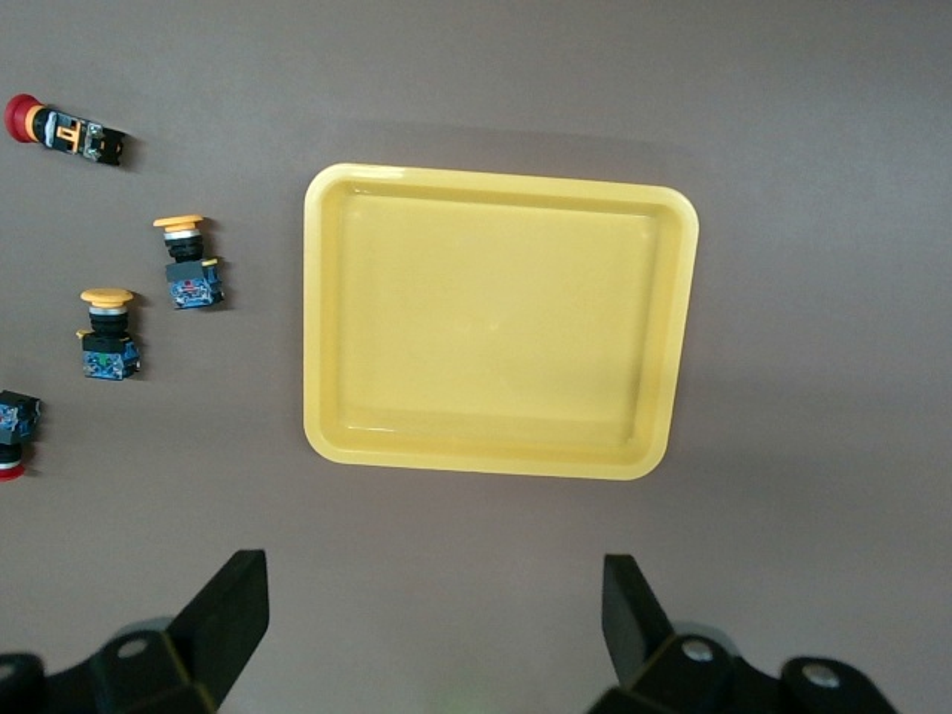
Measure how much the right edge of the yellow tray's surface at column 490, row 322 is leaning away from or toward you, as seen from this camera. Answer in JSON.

{"direction": "away", "degrees": 1}

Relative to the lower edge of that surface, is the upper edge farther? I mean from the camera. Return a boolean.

False

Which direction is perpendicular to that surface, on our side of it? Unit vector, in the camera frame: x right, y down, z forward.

(0.00, 0.23, -0.97)

